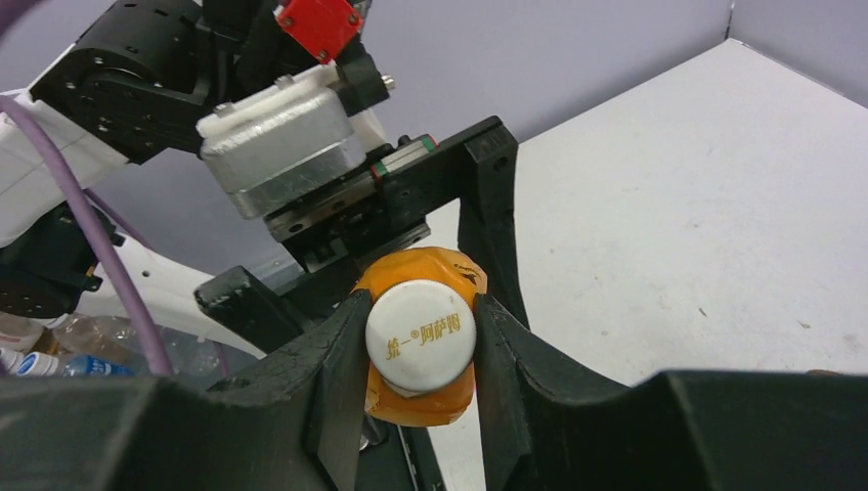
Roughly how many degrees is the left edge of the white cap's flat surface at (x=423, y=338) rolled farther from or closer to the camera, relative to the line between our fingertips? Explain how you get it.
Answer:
Normal (right, down, forward): [0.01, -0.23, -0.97]
Line between the fingertips: [1.00, 0.00, 0.01]
Result: 0 deg
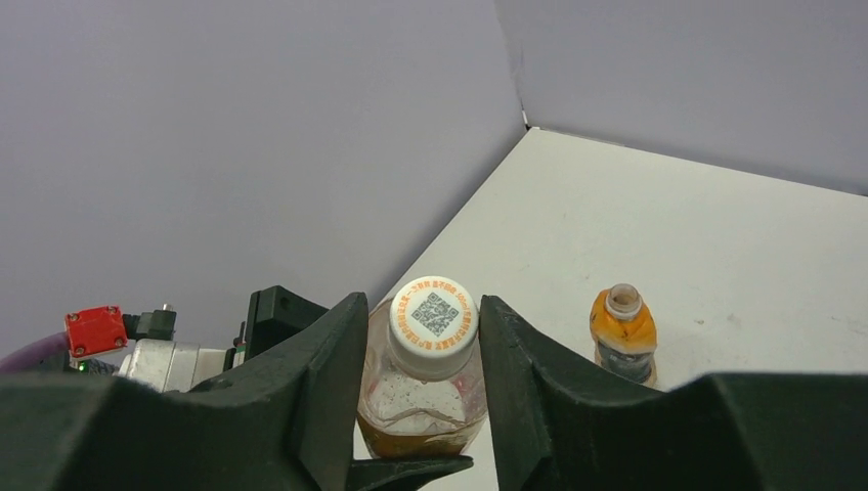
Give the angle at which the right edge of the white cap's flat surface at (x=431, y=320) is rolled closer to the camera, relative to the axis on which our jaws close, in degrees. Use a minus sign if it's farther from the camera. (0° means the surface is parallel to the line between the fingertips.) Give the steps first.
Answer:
Normal (right, down, forward): [0.00, -0.43, -0.90]
Line between the fingertips: [1.00, 0.00, 0.01]
Result: 1
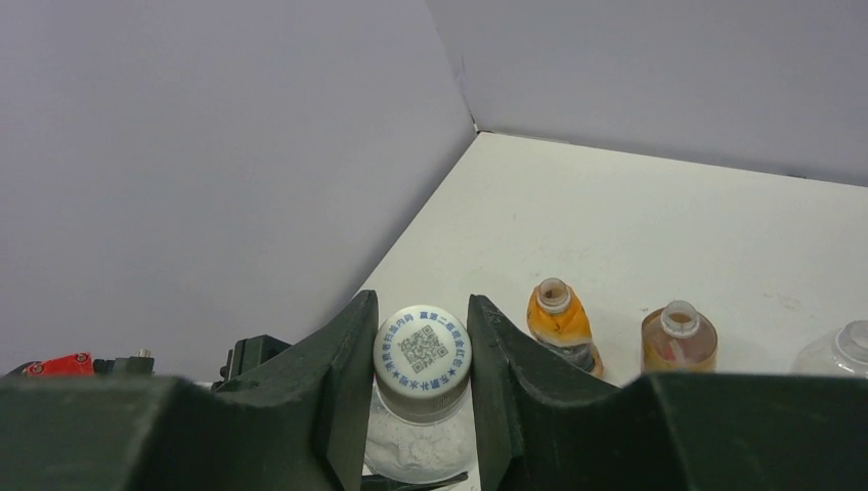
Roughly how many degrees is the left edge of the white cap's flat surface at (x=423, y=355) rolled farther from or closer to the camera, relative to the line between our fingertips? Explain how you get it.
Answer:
Normal (right, down, forward): [0.01, -0.63, -0.77]
Line between the fingertips: [1.00, 0.00, 0.01]
Result: 0 deg
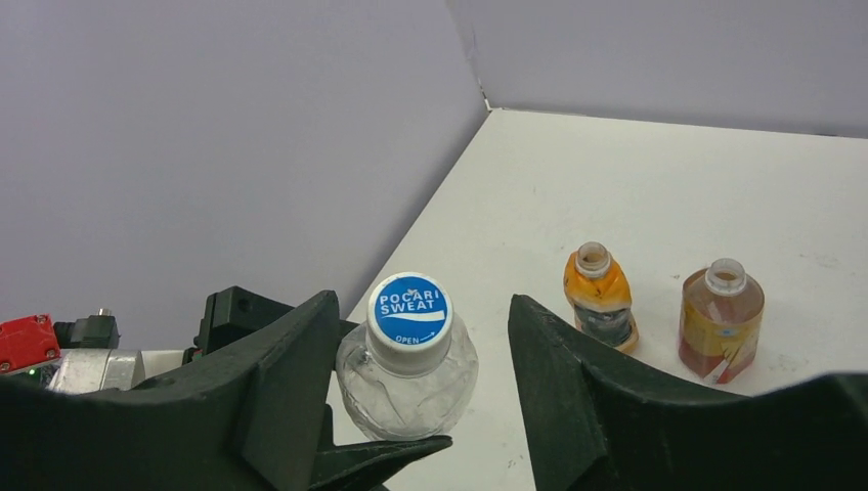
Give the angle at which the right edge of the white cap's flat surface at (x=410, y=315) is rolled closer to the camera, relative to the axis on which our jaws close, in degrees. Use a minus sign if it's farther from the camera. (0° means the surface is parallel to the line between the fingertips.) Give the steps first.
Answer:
Normal (right, down, forward): [0.10, -0.46, -0.88]
Line between the fingertips: [1.00, 0.00, 0.01]
Result: -5
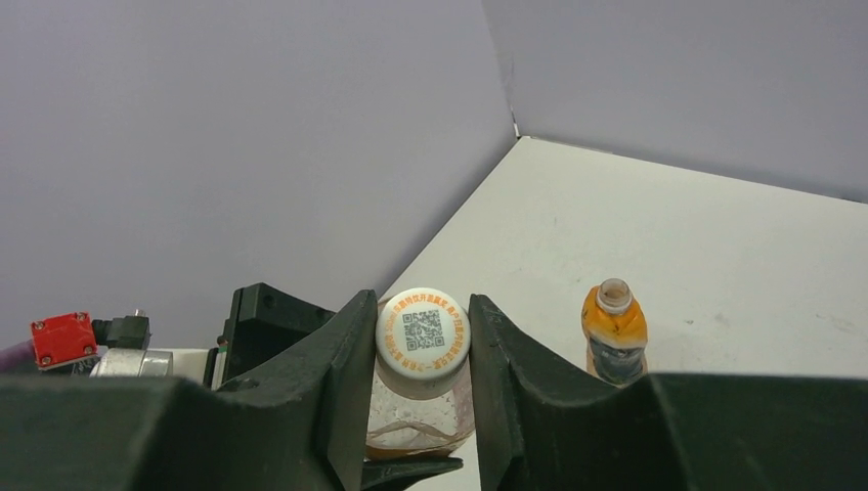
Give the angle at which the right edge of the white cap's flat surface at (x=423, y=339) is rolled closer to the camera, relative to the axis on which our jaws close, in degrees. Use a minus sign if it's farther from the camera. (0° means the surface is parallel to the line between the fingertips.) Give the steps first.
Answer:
Normal (right, down, forward): [0.01, -0.52, -0.85]
Line between the fingertips: [1.00, 0.00, 0.01]
Result: 0
